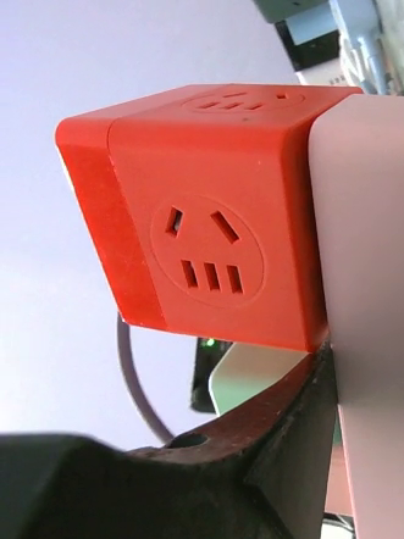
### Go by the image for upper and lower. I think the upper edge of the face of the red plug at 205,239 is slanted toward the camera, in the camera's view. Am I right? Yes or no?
Yes

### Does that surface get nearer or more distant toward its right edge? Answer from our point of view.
Nearer

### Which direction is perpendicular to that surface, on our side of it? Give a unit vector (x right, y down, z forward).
(-0.54, 0.51, -0.67)

